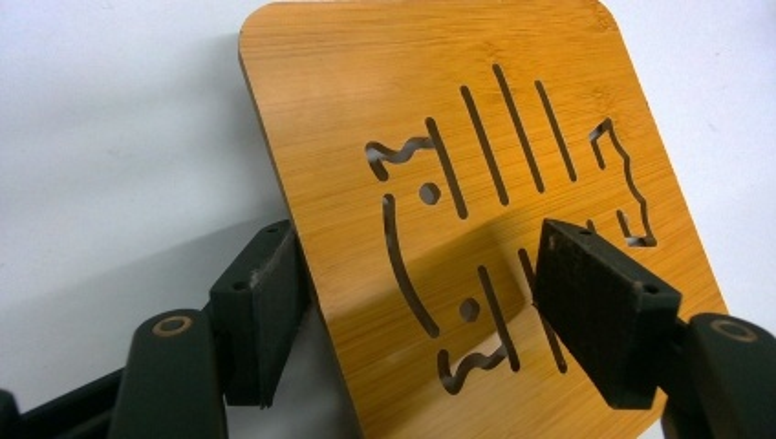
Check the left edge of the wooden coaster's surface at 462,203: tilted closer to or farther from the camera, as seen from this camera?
Closer
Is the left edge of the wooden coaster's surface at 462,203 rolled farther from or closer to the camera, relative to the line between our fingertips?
Closer
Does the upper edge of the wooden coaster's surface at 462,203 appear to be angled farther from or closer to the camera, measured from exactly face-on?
Farther
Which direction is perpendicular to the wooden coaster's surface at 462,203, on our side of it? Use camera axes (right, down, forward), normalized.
[0.35, -0.17, -0.92]
